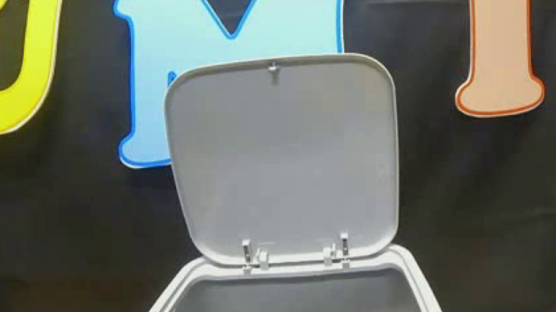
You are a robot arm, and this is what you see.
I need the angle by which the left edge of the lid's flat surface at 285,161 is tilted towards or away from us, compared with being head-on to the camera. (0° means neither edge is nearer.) 8 deg away
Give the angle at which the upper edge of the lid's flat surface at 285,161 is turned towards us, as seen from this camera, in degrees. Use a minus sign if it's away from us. 15
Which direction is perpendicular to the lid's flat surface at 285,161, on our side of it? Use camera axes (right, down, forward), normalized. x=-0.15, y=0.24, z=-0.96
